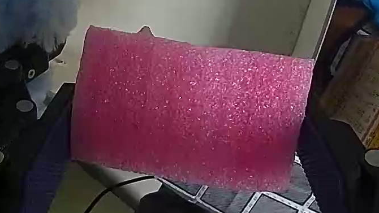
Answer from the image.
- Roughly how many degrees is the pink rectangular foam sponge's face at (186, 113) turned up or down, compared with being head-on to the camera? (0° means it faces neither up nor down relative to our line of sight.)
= down by 6°
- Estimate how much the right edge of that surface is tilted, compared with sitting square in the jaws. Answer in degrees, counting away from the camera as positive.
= -4
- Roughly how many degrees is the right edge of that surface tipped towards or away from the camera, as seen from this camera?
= towards by 4°
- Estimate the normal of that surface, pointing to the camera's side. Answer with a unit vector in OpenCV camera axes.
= x=-0.05, y=0.08, z=-1.00
